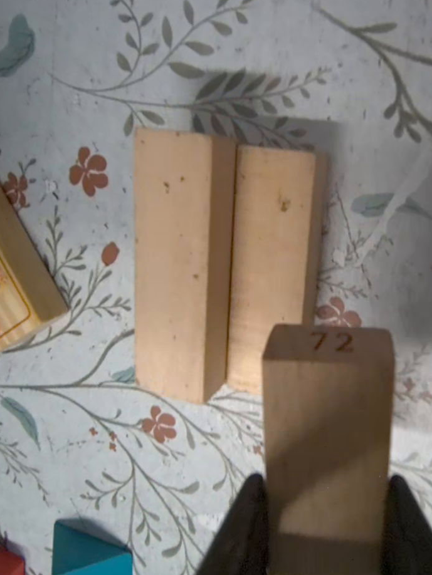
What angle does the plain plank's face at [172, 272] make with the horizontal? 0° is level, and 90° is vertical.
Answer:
0°.
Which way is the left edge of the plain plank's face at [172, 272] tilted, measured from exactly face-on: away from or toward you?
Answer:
Away.
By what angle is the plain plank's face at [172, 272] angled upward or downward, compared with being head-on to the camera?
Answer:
15° down.
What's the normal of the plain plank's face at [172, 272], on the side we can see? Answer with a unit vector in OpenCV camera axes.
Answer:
[-0.48, 0.25, -0.84]
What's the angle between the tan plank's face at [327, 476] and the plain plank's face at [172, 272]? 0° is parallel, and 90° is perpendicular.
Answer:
10°.
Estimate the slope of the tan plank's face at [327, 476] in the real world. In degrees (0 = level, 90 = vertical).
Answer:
10°.
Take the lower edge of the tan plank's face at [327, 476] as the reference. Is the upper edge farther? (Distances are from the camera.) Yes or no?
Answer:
No.
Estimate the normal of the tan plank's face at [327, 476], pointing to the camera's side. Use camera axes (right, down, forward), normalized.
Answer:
[-0.32, 0.31, -0.90]
